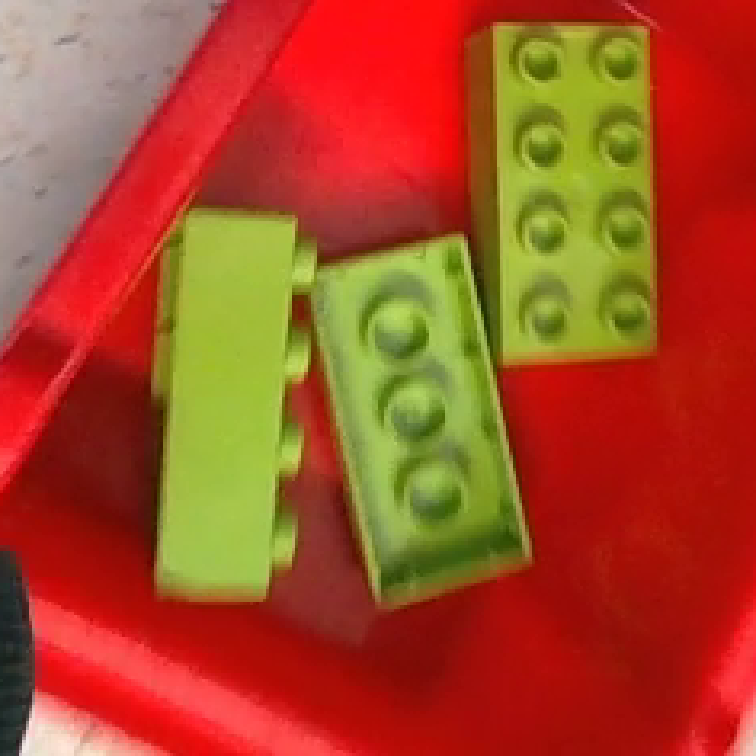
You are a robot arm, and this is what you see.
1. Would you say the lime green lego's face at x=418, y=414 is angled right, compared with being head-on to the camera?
yes
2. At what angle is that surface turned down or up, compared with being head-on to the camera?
11 deg down
